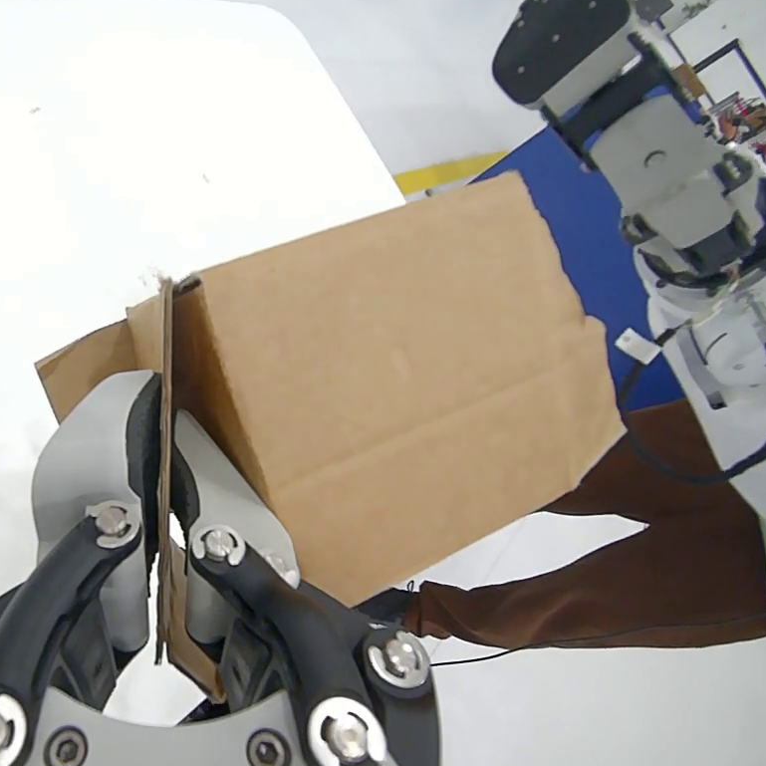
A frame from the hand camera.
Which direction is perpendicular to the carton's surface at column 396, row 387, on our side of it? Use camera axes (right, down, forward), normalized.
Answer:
[0.59, 0.07, -0.80]
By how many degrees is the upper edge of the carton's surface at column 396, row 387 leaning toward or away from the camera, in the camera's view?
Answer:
toward the camera by 6°
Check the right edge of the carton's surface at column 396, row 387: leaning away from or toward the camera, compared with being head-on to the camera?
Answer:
away from the camera
